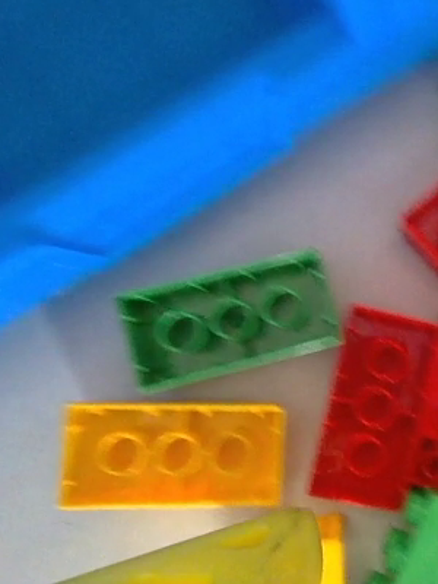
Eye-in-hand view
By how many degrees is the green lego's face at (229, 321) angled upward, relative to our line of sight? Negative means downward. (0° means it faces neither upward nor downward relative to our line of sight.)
6
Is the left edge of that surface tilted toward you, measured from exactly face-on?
no
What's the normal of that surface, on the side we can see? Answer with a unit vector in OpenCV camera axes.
x=-0.21, y=-0.15, z=-0.97
